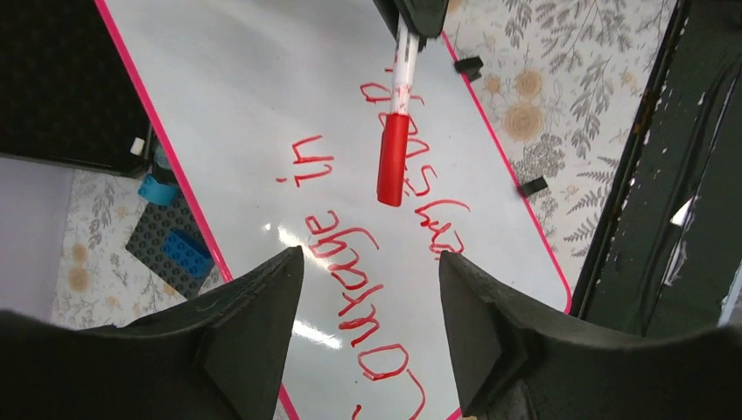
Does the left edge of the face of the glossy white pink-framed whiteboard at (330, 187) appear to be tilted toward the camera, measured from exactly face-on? yes
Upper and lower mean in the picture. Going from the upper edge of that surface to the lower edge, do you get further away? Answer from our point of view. no
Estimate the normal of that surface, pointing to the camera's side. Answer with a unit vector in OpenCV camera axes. x=0.43, y=-0.24, z=-0.87
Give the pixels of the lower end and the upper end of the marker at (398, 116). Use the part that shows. (386, 205) and (411, 18)
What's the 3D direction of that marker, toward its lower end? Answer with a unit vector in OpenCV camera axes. x=-0.13, y=0.99, z=0.01
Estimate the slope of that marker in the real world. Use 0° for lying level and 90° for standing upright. 4°
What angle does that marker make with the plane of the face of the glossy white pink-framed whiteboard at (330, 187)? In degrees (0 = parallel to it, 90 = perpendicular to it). 18°
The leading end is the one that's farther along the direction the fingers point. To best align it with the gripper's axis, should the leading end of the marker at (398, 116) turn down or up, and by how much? turn it down by 41°
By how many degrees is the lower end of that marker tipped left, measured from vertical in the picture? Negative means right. 8
